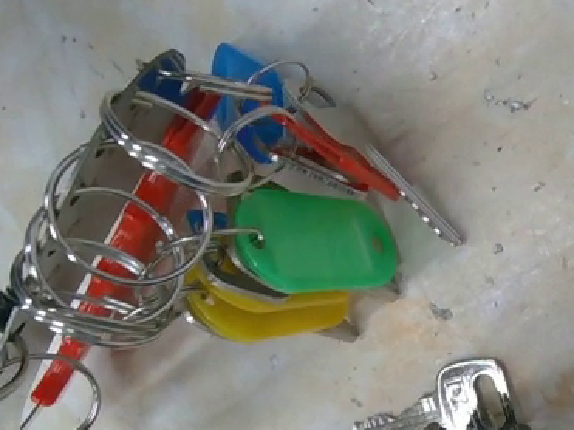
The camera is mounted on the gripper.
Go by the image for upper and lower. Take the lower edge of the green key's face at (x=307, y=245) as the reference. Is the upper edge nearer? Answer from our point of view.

no

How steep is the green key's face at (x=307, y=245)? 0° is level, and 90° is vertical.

73 deg

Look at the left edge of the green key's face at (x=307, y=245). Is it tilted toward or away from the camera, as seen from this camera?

toward

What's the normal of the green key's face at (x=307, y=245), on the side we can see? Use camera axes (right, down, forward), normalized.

x=0.53, y=-0.41, z=-0.74

